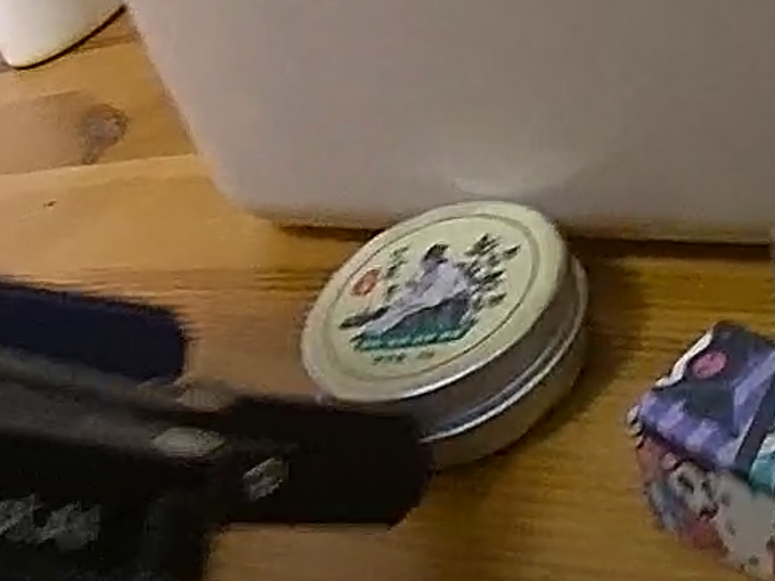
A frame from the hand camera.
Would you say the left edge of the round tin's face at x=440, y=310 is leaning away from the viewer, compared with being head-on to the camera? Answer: Yep.
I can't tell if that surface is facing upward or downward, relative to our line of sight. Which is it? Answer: Upward.
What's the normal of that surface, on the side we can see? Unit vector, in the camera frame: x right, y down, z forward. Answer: x=-0.41, y=-0.73, z=-0.55
